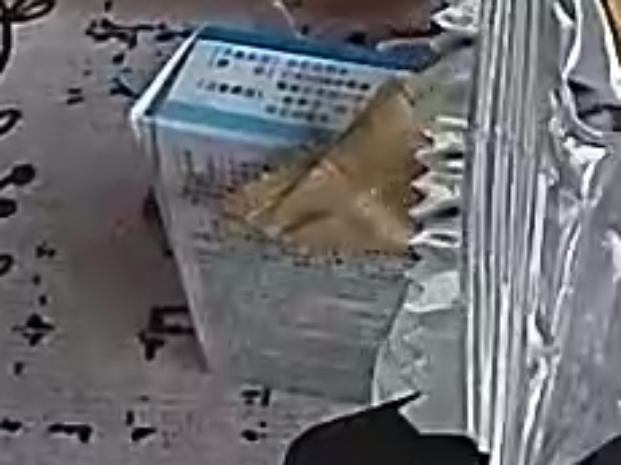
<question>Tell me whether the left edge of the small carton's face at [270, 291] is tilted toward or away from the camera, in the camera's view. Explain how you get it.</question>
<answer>Normal (right, down, forward): x=-0.31, y=0.73, z=-0.60
Result: Away from the camera</answer>
